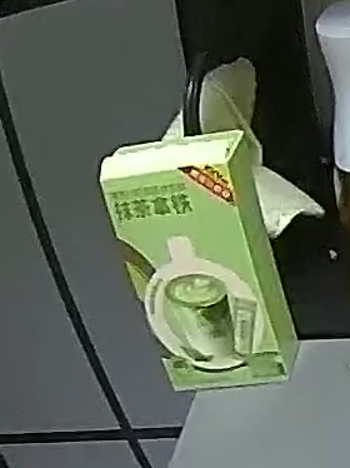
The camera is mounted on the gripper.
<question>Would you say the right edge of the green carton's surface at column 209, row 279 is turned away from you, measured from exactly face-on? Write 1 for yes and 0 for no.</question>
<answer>0</answer>
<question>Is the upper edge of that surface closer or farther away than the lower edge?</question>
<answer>closer</answer>
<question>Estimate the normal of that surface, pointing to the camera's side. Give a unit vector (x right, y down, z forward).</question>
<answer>x=-0.31, y=0.55, z=-0.77</answer>
